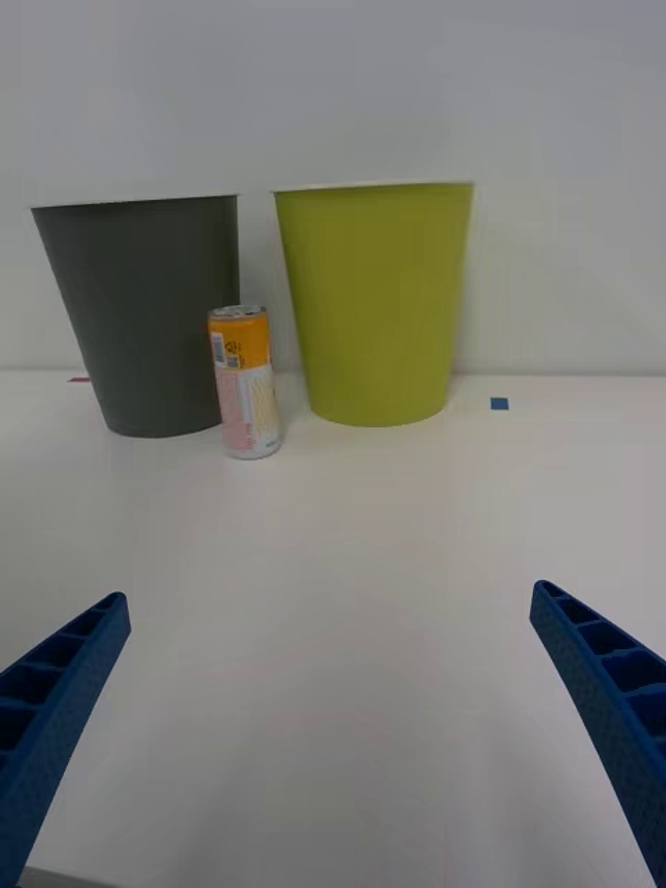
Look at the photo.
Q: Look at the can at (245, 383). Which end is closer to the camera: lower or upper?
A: The upper end
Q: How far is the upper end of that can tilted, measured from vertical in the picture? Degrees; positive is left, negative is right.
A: 7
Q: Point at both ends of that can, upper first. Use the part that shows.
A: (236, 305) and (254, 458)
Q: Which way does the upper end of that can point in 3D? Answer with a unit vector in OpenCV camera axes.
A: [-0.04, -0.90, -0.44]
